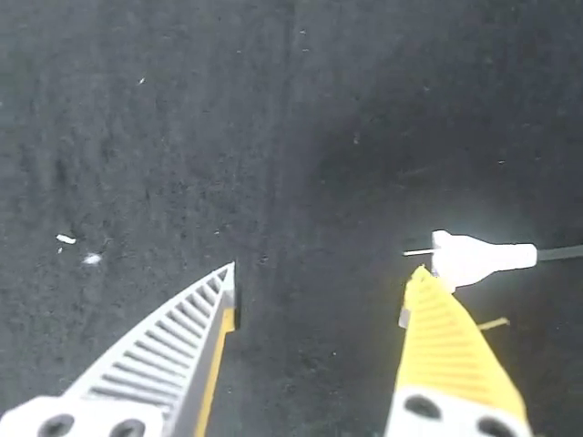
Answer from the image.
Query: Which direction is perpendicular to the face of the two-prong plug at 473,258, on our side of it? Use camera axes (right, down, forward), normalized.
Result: (0.02, 0.24, -0.97)
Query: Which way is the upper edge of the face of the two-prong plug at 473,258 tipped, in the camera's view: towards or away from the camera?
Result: towards the camera
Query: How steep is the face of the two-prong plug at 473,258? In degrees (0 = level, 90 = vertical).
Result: 2 deg
